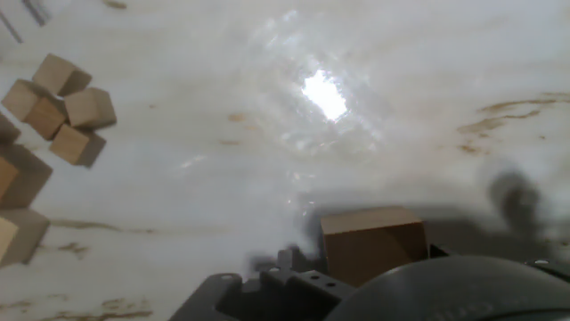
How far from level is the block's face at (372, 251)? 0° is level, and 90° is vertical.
1 degree

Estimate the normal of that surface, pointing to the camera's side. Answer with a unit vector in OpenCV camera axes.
(-0.09, -0.01, -1.00)

